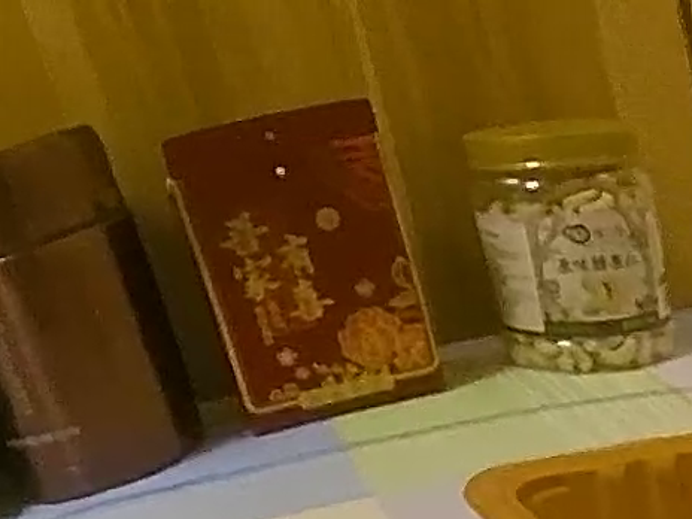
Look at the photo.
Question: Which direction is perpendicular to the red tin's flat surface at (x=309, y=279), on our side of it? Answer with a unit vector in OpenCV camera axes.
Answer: x=0.20, y=0.10, z=-0.98

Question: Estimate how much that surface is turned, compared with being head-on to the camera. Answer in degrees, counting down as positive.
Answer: 7

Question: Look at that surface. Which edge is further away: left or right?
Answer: Right.

